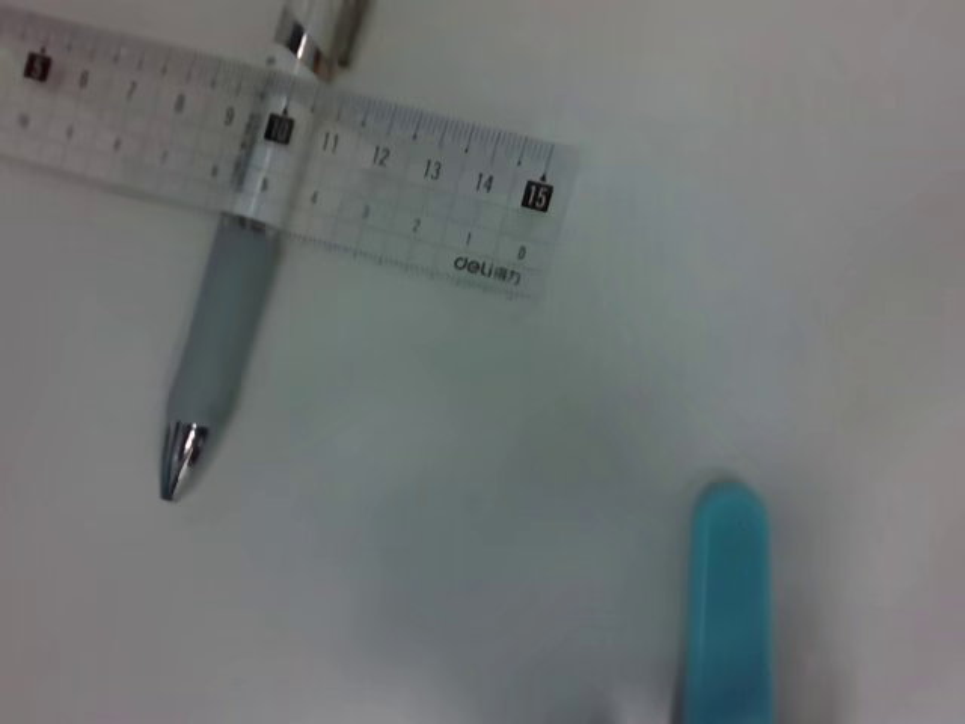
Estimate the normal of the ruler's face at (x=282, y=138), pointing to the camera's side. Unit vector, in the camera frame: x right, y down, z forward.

x=-0.15, y=-0.05, z=-0.99

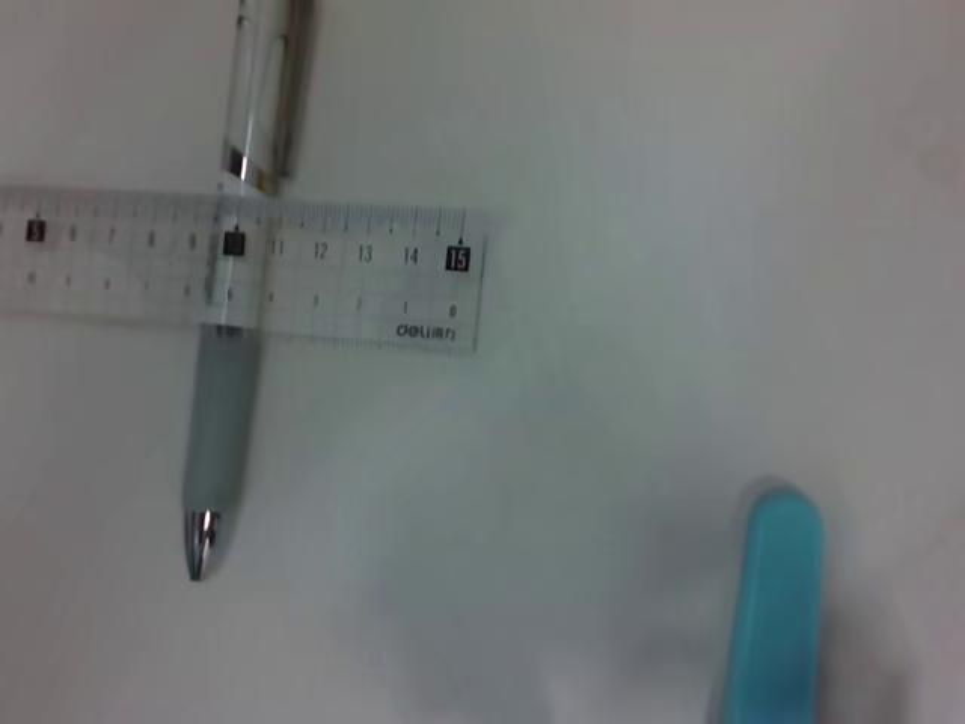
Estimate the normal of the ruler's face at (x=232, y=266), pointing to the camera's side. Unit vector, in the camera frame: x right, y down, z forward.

x=-0.28, y=-0.04, z=-0.96

